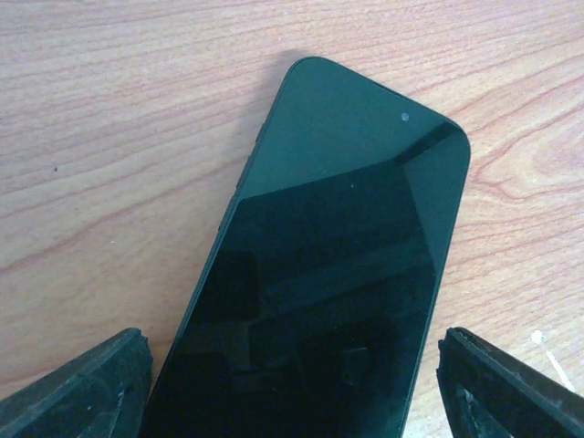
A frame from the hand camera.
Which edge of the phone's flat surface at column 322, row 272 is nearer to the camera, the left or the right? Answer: the left edge
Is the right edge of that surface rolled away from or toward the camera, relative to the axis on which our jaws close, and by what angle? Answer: 15 deg away from the camera
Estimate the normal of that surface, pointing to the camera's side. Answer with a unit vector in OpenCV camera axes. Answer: (0.25, -0.17, -0.95)
